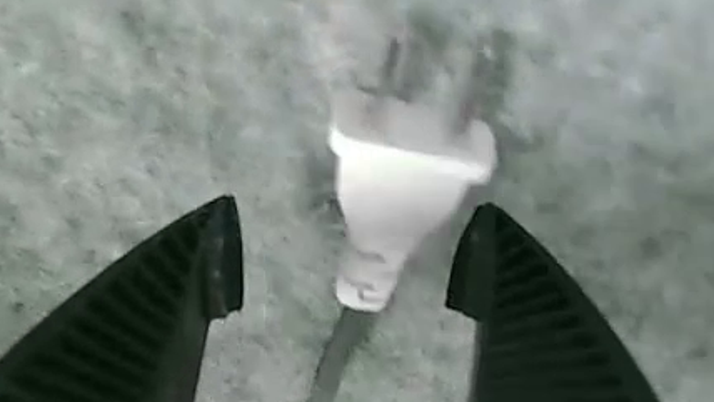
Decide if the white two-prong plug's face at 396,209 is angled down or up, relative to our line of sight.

Down.

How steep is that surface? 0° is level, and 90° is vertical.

6 deg.

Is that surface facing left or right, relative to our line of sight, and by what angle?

11 deg left.

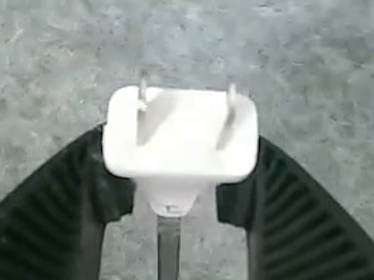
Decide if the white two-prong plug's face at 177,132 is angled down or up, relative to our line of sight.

Up.

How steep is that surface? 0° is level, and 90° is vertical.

46 deg.

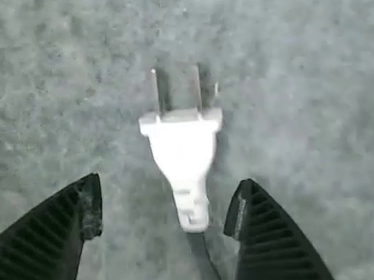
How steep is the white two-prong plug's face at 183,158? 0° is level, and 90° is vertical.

1 deg.

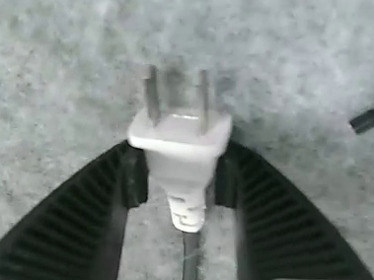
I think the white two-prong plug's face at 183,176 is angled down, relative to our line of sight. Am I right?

Yes.

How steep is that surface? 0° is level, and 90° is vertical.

11 deg.

